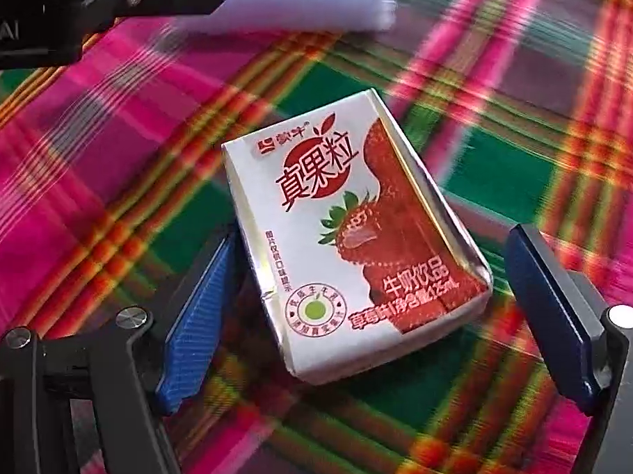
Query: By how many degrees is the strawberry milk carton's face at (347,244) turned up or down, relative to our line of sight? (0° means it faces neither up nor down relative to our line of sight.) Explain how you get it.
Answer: Normal (right, down, forward): [-0.13, -0.39, -0.91]
Result: 22° up.
